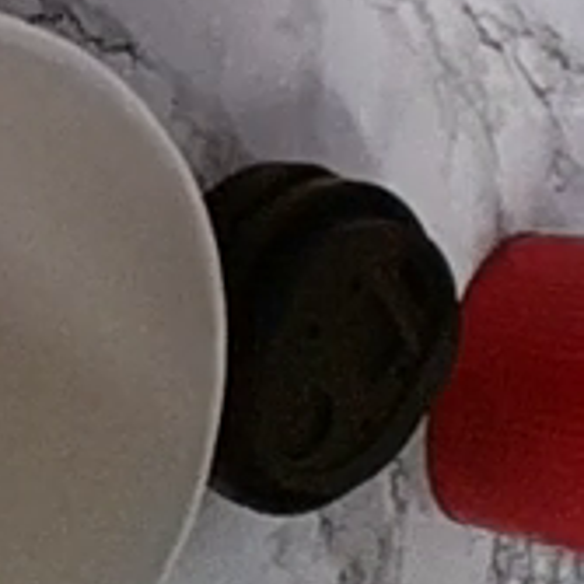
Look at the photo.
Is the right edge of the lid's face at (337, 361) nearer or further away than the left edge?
further away

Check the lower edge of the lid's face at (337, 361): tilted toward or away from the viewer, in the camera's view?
away

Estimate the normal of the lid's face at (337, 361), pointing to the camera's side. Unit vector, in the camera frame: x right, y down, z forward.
(0.61, 0.18, -0.77)

